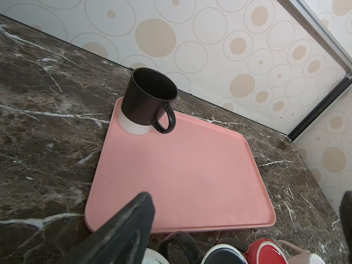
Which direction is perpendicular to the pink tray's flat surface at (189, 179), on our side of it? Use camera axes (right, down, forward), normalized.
x=0.44, y=-0.64, z=-0.63
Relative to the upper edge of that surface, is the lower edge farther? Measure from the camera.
nope
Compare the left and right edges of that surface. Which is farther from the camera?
right
